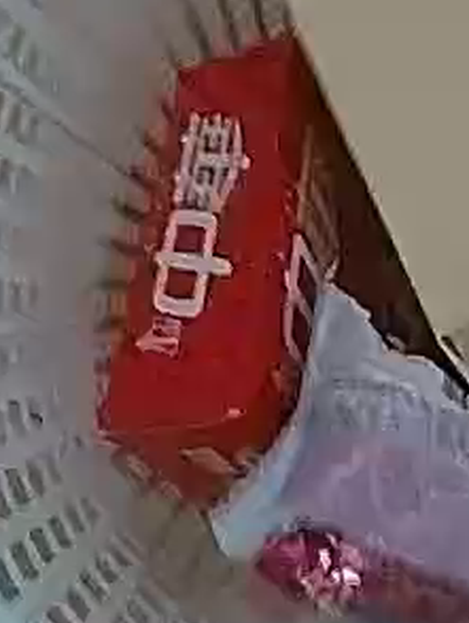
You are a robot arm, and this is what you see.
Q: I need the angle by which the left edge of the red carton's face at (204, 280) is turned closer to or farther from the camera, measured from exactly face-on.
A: 10° farther from the camera
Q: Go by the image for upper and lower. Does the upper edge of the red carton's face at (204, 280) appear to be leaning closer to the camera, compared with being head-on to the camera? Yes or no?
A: no
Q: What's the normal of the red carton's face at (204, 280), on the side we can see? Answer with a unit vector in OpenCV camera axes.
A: x=-0.15, y=-0.34, z=-0.93
